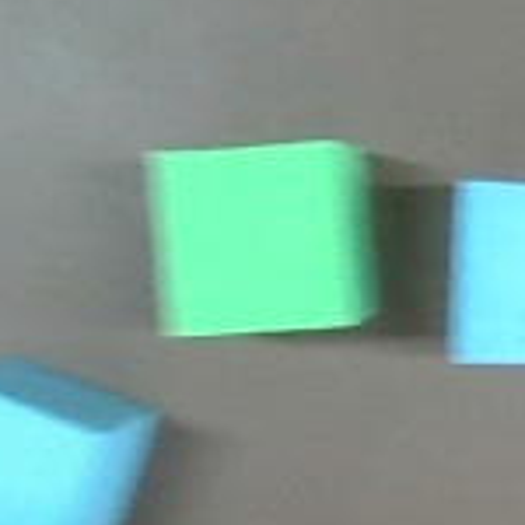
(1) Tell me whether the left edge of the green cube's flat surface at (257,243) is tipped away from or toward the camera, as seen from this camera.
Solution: away from the camera
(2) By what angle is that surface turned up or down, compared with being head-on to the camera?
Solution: 1° down
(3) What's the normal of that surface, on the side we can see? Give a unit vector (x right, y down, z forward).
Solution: (-0.18, 0.03, -0.98)
